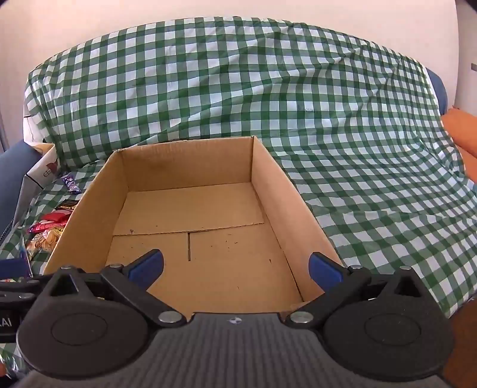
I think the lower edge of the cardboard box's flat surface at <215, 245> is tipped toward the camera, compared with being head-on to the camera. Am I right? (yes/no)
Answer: Yes.
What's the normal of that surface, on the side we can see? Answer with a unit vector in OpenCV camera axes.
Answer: x=0.00, y=-0.81, z=-0.58
